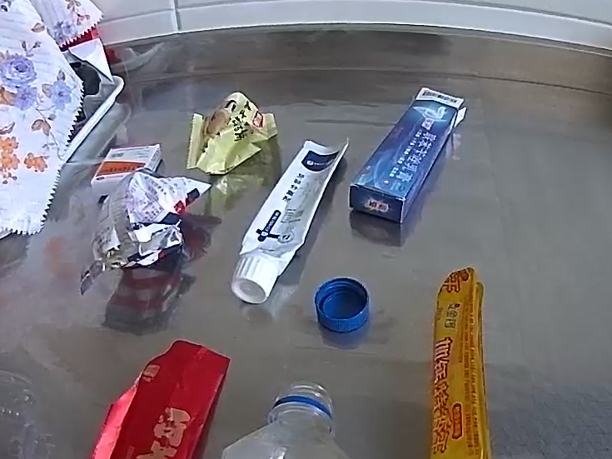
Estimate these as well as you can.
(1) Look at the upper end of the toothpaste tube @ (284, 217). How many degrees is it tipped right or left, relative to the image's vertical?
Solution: Right by 28°.
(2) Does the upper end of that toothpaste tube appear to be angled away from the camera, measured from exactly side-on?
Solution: Yes.
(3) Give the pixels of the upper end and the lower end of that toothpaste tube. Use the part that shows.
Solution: (332, 134) and (241, 301)
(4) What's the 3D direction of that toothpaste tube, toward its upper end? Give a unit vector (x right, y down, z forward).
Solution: [0.28, -0.59, 0.76]
